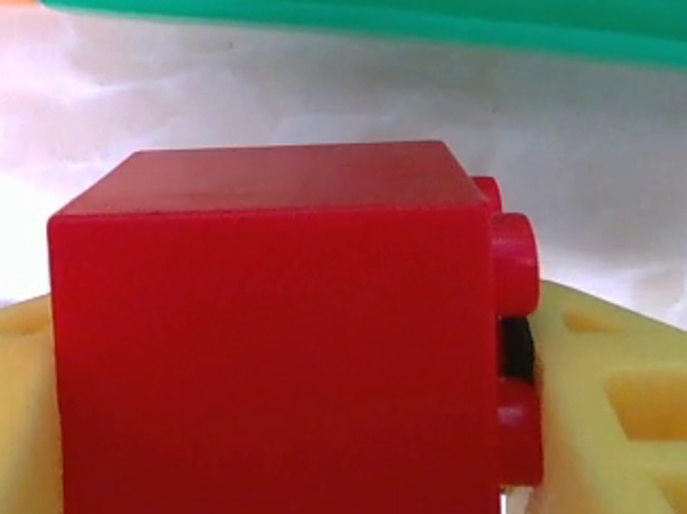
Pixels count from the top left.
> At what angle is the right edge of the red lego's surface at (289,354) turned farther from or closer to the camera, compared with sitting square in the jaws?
closer by 1 degree
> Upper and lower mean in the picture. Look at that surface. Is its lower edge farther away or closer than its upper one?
farther away
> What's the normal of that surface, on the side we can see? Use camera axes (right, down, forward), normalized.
x=0.04, y=0.32, z=-0.95
